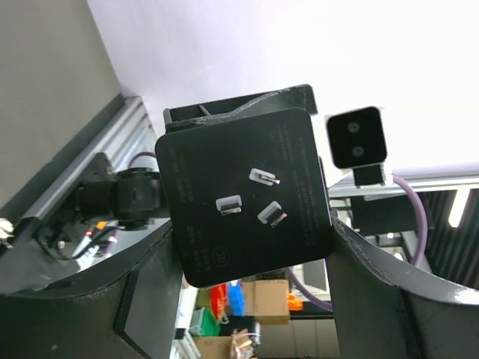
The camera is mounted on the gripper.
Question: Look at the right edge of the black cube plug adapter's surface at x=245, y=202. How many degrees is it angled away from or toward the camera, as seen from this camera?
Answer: 1 degree away

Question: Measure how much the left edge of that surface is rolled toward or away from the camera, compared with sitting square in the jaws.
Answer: 3 degrees toward

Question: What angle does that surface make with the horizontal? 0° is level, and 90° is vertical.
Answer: 81 degrees

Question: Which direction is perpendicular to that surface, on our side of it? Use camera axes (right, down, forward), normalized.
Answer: (0.00, 0.06, -1.00)

